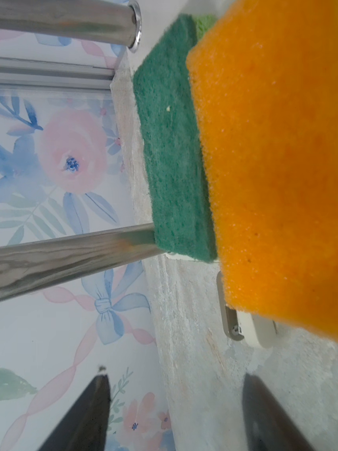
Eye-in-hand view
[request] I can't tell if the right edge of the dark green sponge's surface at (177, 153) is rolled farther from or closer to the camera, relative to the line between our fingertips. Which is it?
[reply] Closer.
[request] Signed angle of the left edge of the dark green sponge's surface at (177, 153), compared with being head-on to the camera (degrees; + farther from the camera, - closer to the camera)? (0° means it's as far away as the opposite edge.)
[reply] 59
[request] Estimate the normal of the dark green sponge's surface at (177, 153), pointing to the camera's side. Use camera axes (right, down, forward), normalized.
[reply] [-0.87, 0.17, -0.46]
